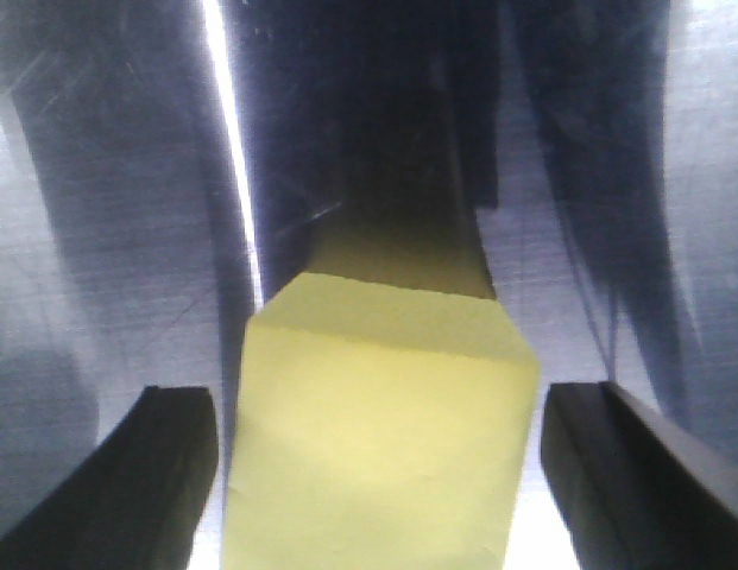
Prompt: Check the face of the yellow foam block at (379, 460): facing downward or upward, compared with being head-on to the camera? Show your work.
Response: Normal (right, down, forward): (-0.09, 0.18, -0.98)
Result: downward

